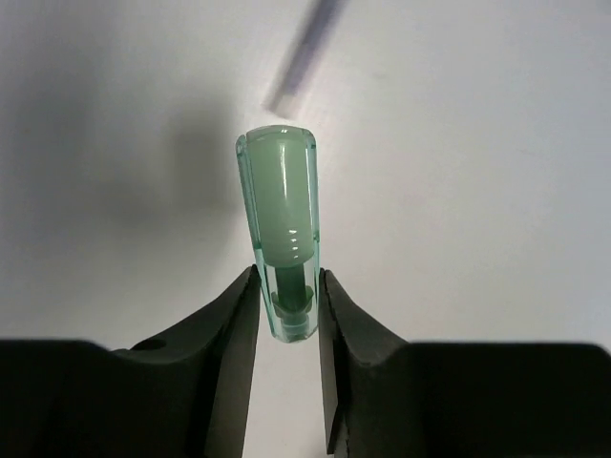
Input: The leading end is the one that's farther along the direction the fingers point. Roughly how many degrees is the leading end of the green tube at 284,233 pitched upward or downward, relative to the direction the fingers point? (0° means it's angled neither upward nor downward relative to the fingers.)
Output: upward by 65°
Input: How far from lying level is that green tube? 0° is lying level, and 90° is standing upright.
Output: 3°
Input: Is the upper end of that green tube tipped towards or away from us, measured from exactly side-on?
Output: towards us
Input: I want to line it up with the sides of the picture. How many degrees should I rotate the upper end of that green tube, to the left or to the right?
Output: turn it to the right by 8°
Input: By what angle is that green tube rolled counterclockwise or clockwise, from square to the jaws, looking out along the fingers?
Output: counterclockwise by 7°
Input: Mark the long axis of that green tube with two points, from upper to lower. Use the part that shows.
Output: 269,126 and 299,340
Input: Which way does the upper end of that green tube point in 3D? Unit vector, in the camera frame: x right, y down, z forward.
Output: [-0.10, -0.90, -0.42]
